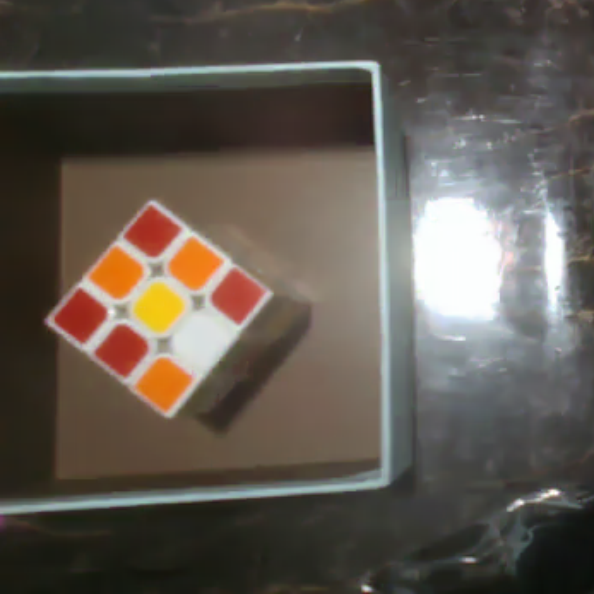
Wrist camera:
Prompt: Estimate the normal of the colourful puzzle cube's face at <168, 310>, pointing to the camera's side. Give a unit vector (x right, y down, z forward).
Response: (-0.27, -0.14, -0.95)

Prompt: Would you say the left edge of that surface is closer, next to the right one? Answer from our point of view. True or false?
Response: false

